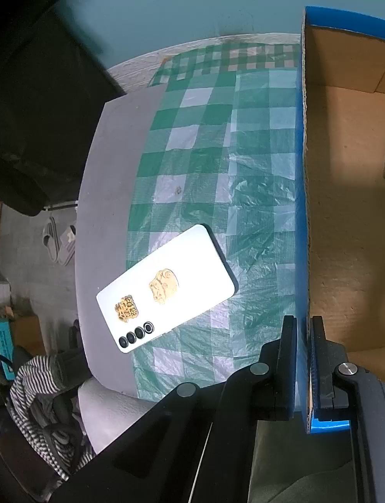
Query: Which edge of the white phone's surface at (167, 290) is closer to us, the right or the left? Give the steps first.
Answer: Normal (right, down, forward): x=-0.34, y=-0.06, z=-0.94
Result: right
